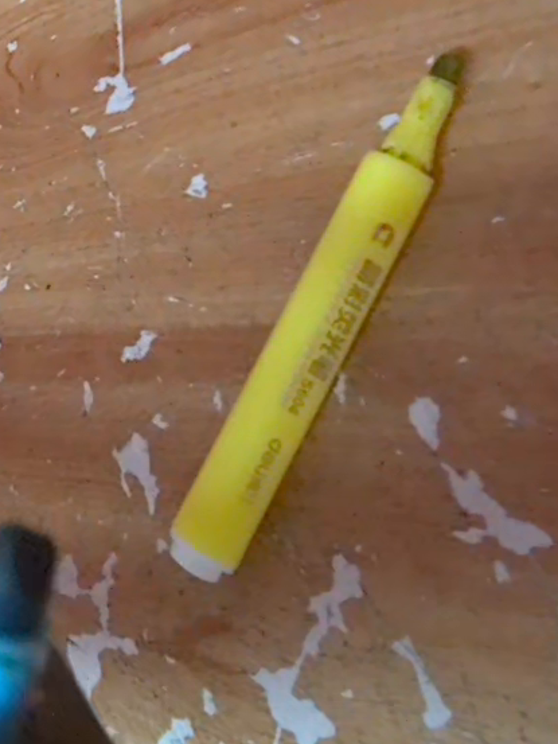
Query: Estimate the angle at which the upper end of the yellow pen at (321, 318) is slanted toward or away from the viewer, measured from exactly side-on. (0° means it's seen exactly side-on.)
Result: Away by 3°
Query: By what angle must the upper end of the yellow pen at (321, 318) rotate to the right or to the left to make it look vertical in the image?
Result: Turn it left by 28°
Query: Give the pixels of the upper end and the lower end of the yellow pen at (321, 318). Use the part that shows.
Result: (460, 51) and (188, 571)
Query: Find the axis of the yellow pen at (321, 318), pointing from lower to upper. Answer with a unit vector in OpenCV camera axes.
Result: (0.48, -0.88, -0.01)
